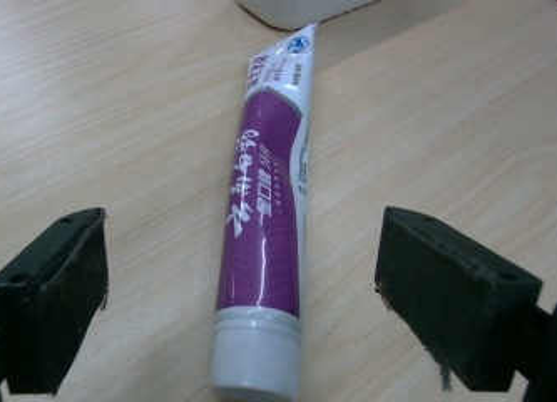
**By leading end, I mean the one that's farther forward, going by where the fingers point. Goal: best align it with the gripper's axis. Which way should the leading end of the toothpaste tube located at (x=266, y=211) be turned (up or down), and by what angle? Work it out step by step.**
Ends: upper (x=283, y=23); lower (x=248, y=400)
Axis, lower to upper (right, down, forward): x=0.06, y=-0.80, z=0.59
Fingers: x=-0.17, y=-0.30, z=0.94
Result: Turn it 37° down.

